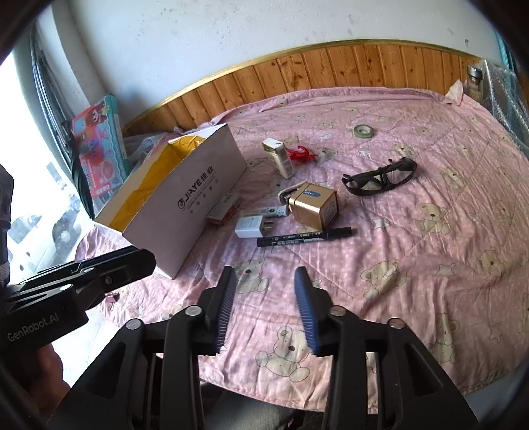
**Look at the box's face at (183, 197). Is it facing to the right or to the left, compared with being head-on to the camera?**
to the right

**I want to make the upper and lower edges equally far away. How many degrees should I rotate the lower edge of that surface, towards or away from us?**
0°

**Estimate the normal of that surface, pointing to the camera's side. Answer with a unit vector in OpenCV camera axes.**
x=0.86, y=0.06, z=-0.50

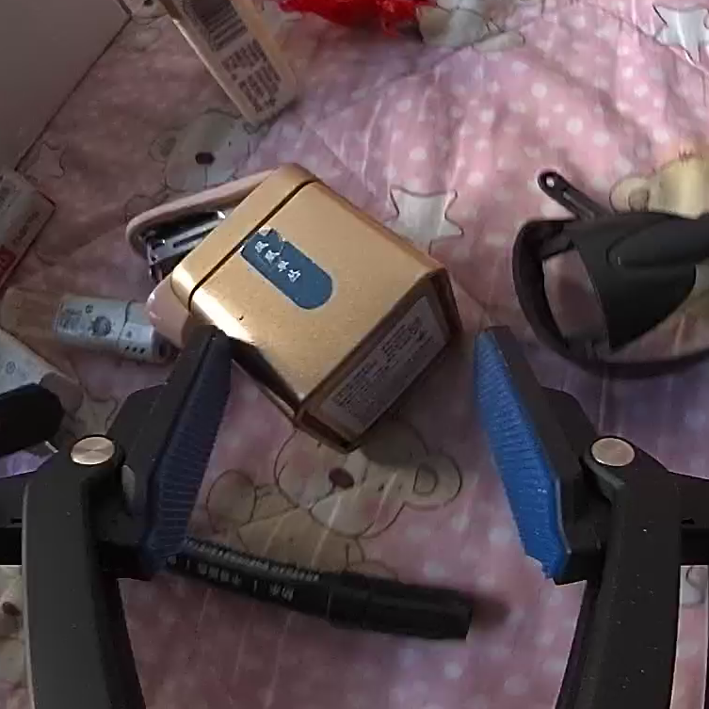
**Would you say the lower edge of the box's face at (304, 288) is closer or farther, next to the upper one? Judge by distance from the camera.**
closer

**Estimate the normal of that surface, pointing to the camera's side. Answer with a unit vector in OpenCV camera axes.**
x=-0.12, y=-0.27, z=-0.96

